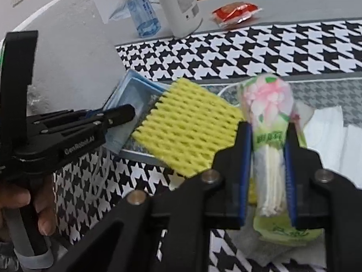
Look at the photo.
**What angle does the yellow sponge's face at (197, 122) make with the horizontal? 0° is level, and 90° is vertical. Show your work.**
Normal (right, down, forward): (-0.06, -0.37, -0.93)
Up: (-0.42, -0.60, -0.68)
Result: 29°

